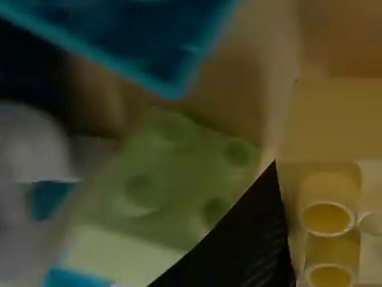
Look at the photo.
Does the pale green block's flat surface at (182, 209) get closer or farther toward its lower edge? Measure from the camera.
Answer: closer
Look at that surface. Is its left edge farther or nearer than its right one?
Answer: nearer
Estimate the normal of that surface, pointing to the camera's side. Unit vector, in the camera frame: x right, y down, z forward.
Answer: x=0.21, y=-0.50, z=-0.84
